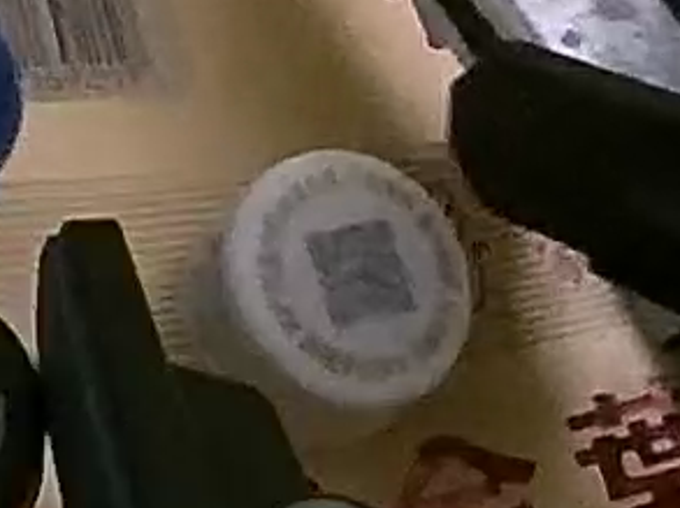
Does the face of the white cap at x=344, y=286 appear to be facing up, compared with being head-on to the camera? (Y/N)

Y

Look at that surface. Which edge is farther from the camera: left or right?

Right.

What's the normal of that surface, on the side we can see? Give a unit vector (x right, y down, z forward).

x=0.44, y=-0.34, z=-0.83

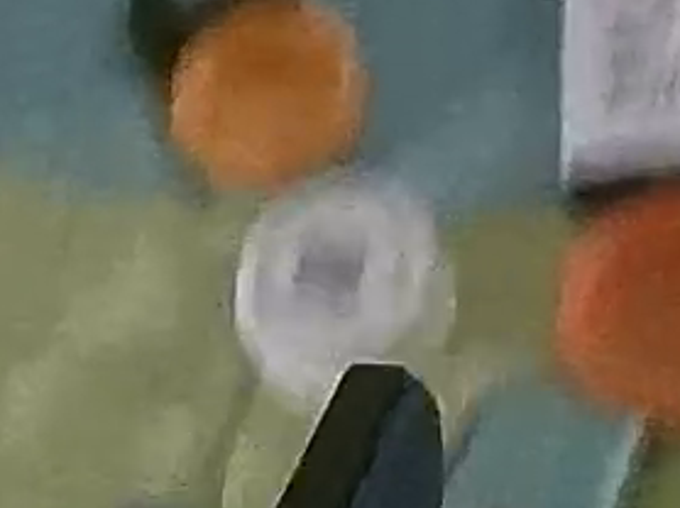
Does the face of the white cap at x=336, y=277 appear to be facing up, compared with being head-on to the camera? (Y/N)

Y

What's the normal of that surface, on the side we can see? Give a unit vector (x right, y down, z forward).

x=-0.33, y=-0.52, z=-0.79

